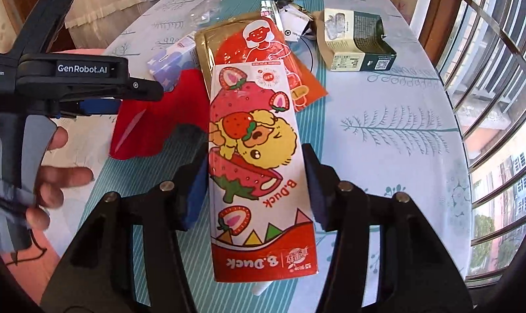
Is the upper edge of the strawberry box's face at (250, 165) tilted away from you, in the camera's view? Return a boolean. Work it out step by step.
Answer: Normal (right, down, forward): (-0.03, -0.28, -0.96)
Result: true
